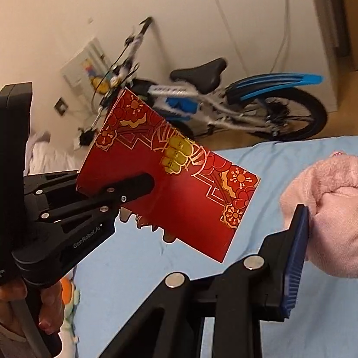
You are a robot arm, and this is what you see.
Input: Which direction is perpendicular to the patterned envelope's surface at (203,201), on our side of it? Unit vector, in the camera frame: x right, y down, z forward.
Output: (-0.29, -0.17, -0.94)
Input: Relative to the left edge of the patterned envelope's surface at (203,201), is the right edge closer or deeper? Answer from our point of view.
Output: closer
